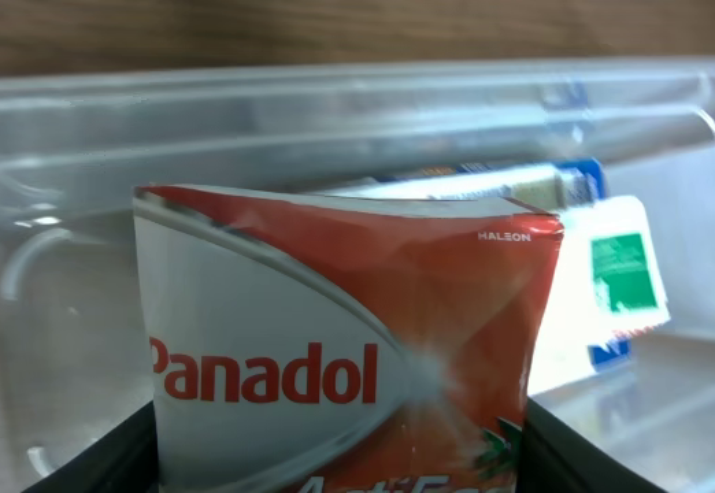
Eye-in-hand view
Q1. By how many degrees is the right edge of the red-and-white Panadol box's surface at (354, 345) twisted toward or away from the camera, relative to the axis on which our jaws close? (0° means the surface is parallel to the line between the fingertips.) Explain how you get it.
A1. Normal (right, down, forward): (0.18, 0.03, -0.98)
Line between the fingertips: (1.00, 0.01, 0.07)
Result: Away by 7 degrees.

